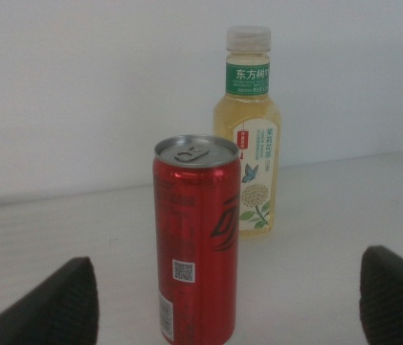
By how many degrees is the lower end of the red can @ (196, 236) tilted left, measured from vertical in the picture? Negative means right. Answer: -2
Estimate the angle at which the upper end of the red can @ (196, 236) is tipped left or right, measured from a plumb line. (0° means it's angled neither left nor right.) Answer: left by 2°
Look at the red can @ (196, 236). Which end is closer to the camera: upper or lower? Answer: the upper end
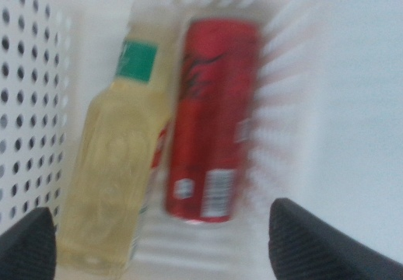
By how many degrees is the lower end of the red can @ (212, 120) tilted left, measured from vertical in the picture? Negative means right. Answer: 6
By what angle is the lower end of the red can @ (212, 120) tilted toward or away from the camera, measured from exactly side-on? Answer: away from the camera by 6°
